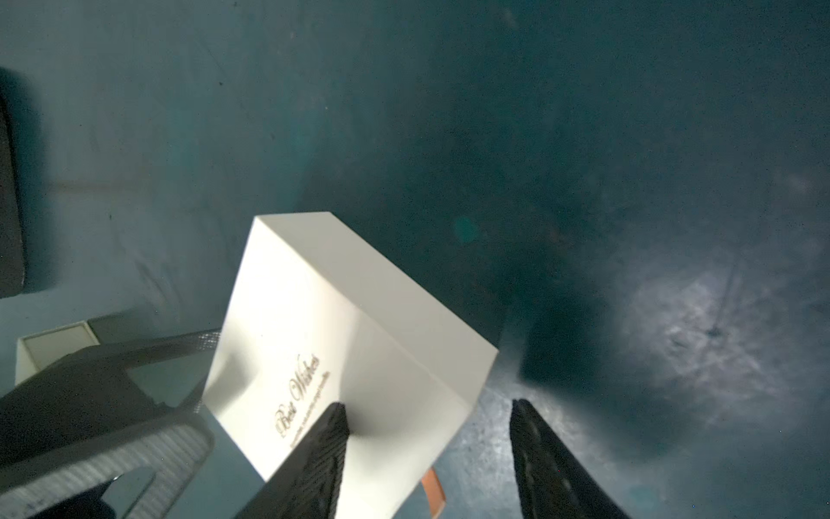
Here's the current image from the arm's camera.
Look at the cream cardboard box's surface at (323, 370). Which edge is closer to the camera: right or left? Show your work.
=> Normal (right, down, forward): (-0.41, 0.12, -0.91)
Result: The right edge.
